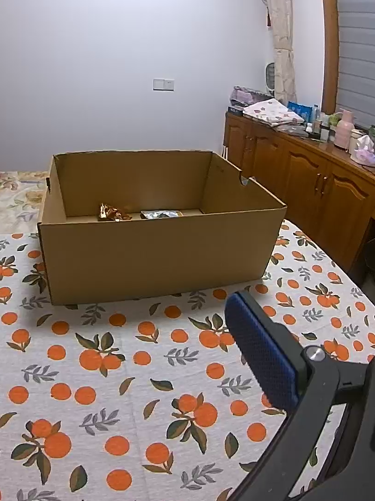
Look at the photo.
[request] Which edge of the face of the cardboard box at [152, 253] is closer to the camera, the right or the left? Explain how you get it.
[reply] Normal (right, down, forward): (0.34, 0.63, -0.70)
Result: The left edge
